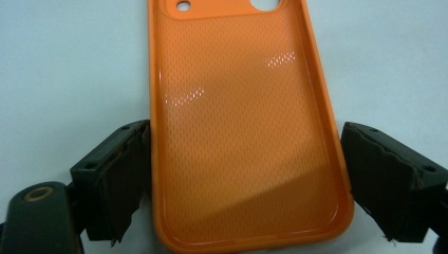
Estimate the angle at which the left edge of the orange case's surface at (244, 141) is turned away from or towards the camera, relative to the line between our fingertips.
0 deg
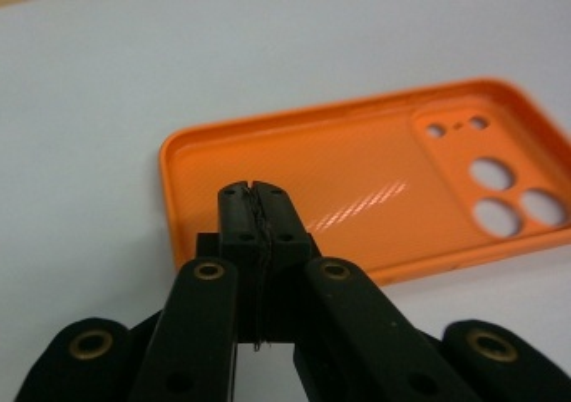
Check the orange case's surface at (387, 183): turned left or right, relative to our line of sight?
right
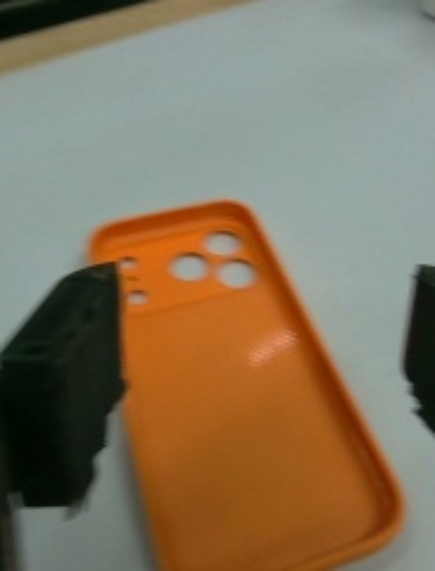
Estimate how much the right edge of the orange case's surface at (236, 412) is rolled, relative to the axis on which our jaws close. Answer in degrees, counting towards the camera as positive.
-1
